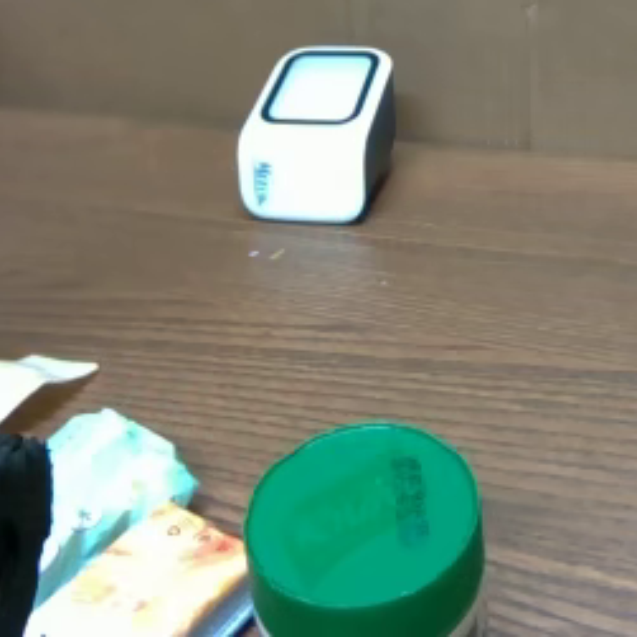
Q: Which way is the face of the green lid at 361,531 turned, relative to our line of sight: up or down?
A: Up.
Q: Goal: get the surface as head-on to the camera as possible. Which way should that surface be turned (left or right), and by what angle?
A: Turn it right by 7 degrees.
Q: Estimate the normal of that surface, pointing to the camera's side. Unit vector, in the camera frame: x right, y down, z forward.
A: [-0.12, -0.79, -0.60]
